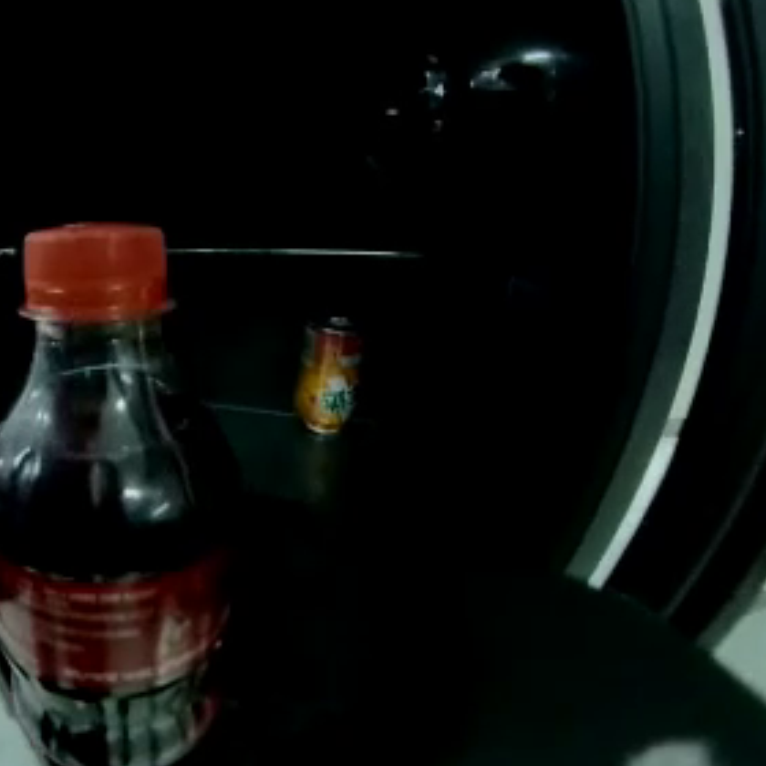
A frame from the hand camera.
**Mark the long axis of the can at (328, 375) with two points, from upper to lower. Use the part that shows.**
(336, 317) and (318, 433)

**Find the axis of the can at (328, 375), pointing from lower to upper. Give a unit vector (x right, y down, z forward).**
[0.19, -0.90, -0.40]

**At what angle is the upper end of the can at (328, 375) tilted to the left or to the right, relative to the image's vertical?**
to the right by 9 degrees

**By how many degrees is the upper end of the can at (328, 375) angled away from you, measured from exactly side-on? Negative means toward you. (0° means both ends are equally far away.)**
-25

